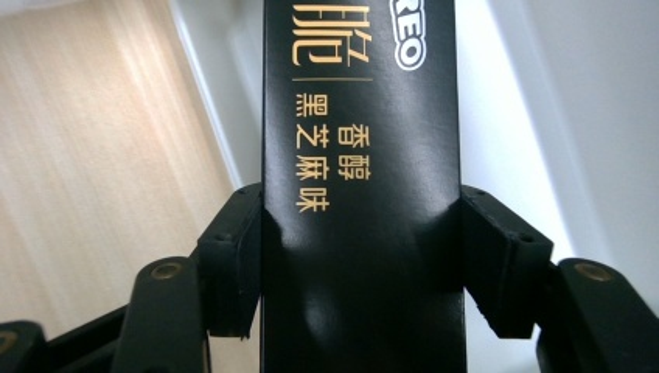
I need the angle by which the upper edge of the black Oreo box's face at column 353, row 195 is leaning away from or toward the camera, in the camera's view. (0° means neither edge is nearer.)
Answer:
Away from the camera by 2 degrees
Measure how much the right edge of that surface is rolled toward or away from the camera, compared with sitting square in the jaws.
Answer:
Away from the camera by 2 degrees
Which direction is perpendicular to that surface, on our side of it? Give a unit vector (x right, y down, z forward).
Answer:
[0.04, -0.07, -1.00]
